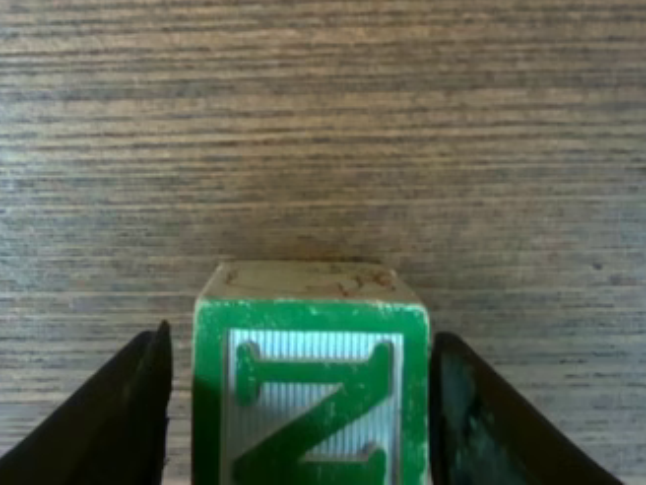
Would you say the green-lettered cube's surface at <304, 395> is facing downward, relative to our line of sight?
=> Yep
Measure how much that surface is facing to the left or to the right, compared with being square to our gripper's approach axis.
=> 4 degrees to the right
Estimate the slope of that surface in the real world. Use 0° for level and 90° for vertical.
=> 2 degrees
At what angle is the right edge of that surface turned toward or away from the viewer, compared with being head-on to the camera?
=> 3 degrees away from the viewer
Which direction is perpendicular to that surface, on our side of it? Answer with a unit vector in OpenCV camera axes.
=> (0.09, 0.15, -0.99)
